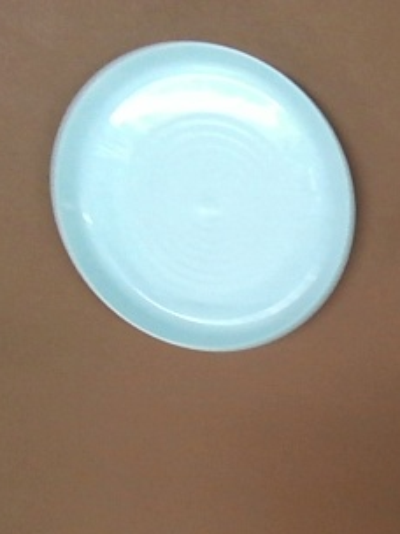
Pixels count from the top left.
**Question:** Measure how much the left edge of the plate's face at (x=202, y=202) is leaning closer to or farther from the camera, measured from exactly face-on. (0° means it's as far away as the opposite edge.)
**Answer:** 12° farther.

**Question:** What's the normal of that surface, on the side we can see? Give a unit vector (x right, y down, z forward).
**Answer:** (-0.22, 0.16, -0.96)

